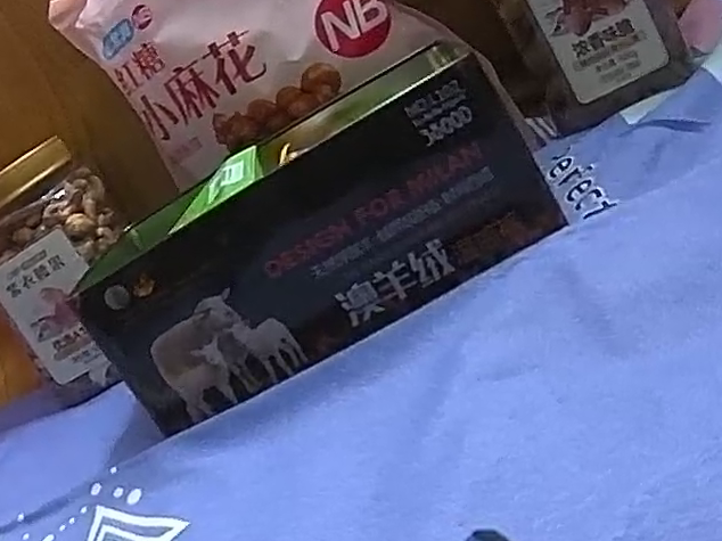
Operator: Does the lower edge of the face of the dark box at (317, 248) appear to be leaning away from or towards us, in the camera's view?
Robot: away
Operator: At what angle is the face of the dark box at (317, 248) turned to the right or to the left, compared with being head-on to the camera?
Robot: 0 deg
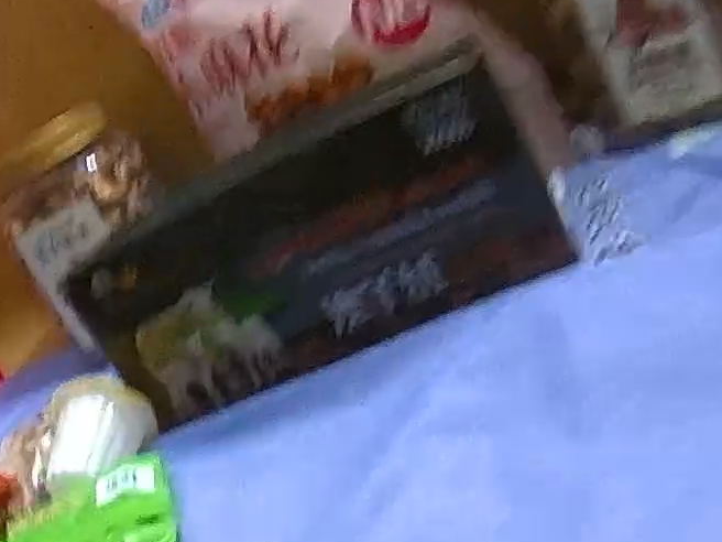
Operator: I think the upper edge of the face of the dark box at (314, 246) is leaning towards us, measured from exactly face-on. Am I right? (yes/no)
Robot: yes
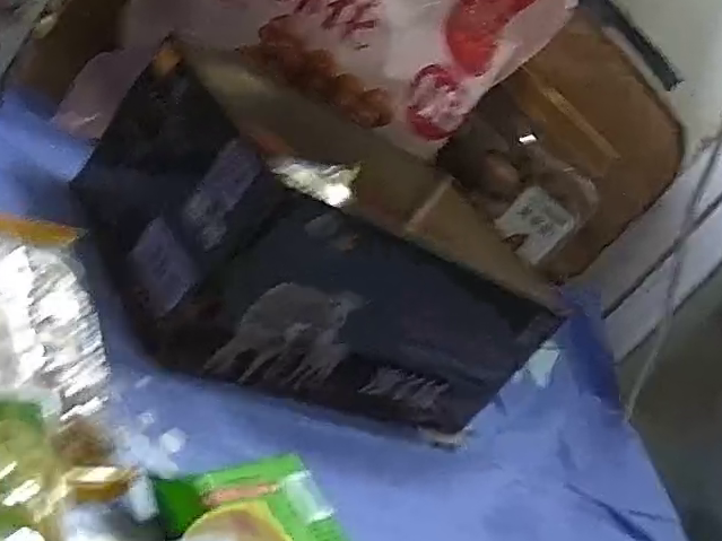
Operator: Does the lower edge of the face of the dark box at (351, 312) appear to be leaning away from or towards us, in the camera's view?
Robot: away
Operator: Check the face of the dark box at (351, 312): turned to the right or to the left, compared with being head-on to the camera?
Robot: right
